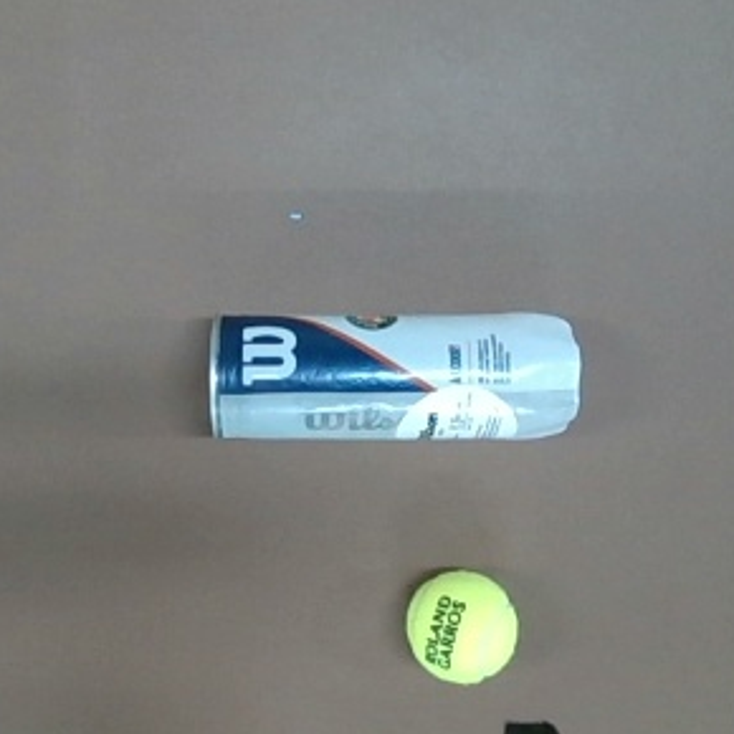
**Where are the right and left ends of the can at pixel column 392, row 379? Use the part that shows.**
column 580, row 373 and column 210, row 385

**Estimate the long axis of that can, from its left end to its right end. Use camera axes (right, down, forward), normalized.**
x=0.99, y=-0.03, z=0.11

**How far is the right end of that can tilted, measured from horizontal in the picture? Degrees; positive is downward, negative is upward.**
-2

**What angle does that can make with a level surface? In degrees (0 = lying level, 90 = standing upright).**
3 degrees

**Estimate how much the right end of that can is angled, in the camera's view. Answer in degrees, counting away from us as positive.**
8

